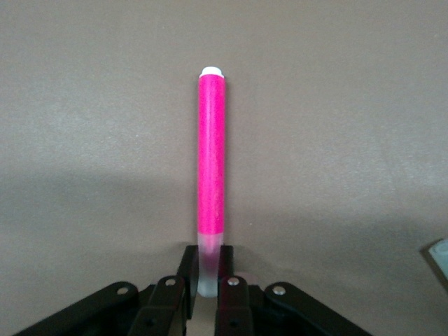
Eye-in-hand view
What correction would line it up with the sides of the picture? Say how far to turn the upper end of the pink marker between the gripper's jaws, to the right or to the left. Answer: turn it 1 degree left
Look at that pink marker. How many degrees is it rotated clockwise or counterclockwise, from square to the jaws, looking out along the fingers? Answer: 2 degrees CW
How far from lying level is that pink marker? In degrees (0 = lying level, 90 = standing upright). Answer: 3 degrees
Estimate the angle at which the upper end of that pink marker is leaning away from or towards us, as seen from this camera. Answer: 4 degrees towards
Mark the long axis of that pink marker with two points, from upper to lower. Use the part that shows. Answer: (211, 66) and (209, 297)
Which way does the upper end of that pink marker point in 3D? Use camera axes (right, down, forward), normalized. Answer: [0.01, -1.00, -0.01]
